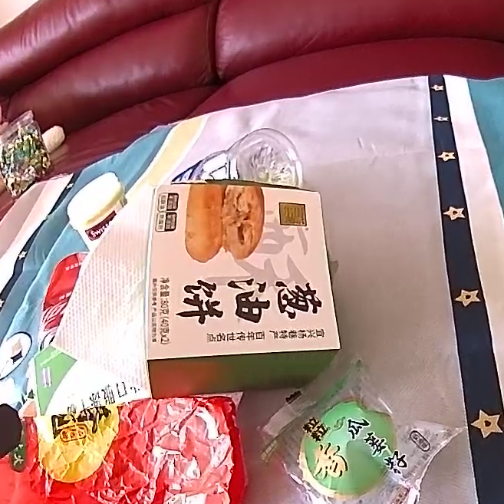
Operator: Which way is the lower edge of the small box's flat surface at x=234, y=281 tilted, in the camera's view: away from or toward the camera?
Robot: toward the camera
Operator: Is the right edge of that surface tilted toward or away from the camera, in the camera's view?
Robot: away from the camera
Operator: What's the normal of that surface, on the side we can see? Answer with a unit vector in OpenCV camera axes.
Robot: x=0.18, y=-0.51, z=-0.84
